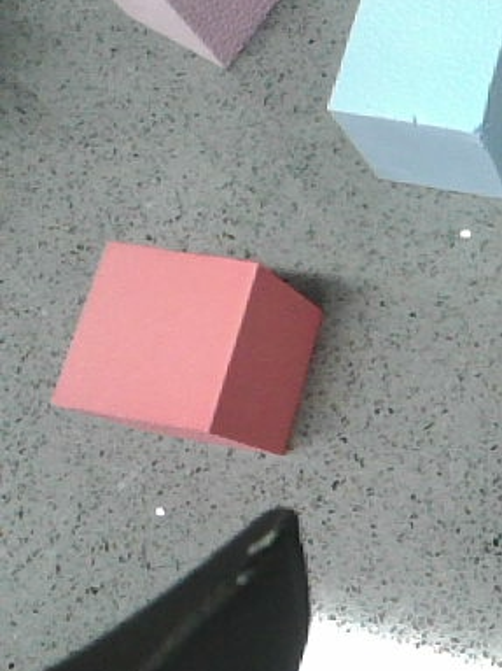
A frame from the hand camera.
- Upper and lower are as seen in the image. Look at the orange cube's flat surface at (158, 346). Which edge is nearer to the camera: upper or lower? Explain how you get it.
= Normal (right, down, forward): (-0.43, -0.26, -0.86)
Result: The lower edge.
